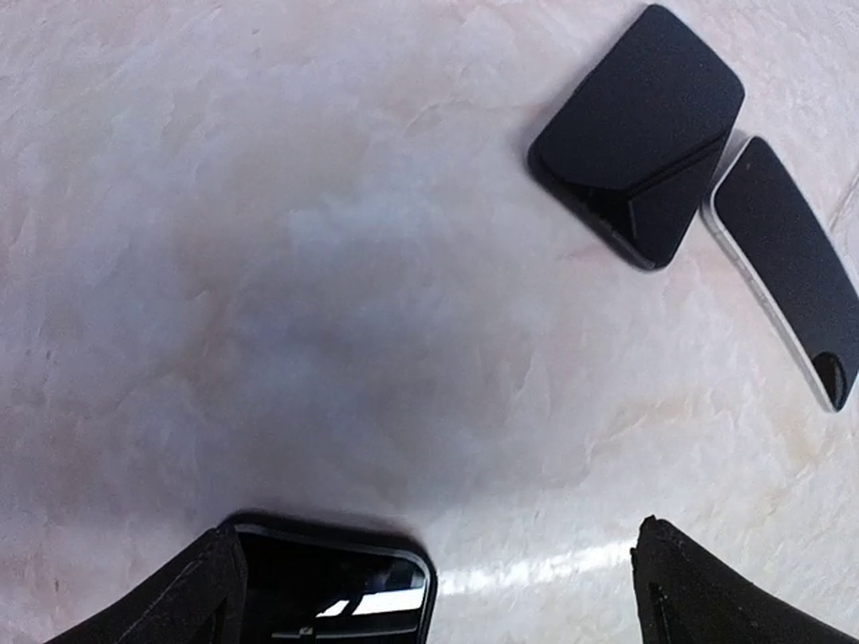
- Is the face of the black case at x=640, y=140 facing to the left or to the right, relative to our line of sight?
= To the right
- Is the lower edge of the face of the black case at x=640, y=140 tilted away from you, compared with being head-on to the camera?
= No
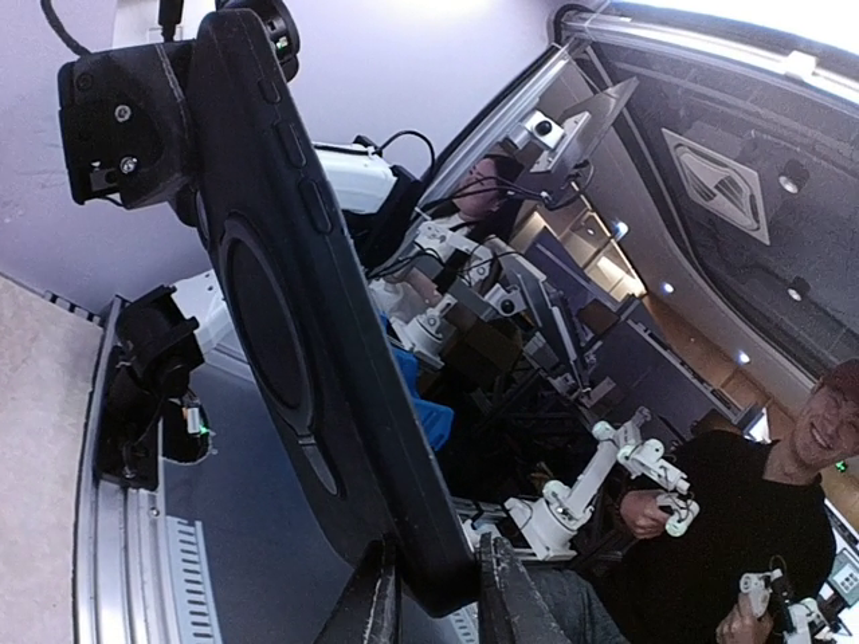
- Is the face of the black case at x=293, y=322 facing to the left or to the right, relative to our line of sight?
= To the left
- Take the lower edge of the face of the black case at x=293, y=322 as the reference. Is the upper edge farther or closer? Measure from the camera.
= Closer
